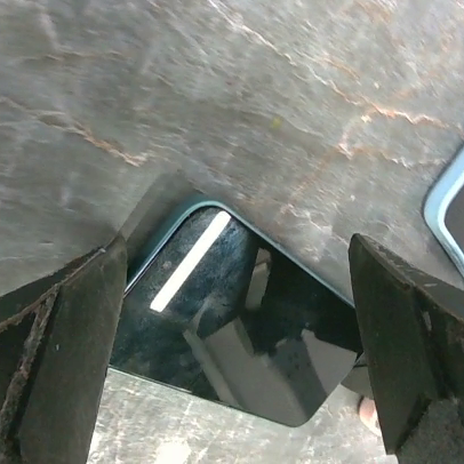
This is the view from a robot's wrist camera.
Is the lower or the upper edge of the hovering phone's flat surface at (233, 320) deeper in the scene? Lower
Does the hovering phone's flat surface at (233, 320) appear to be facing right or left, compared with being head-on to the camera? Right
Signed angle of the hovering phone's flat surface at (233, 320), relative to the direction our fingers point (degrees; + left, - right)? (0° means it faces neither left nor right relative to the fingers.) -36
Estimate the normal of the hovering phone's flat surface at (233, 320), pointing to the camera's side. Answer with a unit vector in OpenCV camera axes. [0.52, 0.40, -0.76]
